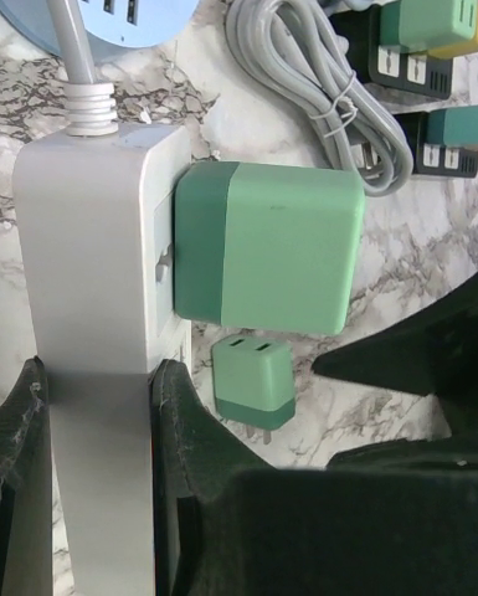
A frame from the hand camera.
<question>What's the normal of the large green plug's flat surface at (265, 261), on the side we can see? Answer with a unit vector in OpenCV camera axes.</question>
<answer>(-0.05, 0.43, -0.90)</answer>
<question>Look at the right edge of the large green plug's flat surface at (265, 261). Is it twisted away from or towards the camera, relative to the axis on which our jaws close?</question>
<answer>towards the camera</answer>
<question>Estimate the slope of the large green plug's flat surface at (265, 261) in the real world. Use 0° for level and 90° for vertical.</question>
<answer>58 deg</answer>
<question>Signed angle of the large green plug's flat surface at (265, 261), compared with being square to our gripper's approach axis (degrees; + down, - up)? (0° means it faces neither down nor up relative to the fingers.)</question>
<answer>-23</answer>
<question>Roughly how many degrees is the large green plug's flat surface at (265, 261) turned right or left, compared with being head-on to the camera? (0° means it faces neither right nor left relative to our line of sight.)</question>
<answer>0 deg</answer>
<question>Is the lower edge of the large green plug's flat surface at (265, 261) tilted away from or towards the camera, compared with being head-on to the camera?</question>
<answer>away from the camera</answer>
